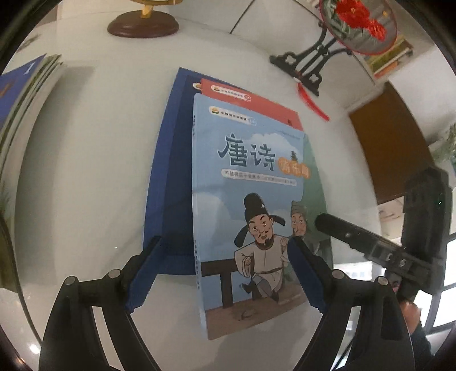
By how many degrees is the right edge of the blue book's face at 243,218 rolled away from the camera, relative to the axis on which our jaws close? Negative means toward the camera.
24
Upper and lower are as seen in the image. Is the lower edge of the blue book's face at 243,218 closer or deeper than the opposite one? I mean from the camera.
Closer
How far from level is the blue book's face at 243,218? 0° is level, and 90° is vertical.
1°
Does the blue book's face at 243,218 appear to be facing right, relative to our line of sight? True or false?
True
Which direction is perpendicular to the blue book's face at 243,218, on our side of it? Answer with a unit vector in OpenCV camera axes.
x=0.43, y=-0.31, z=-0.85
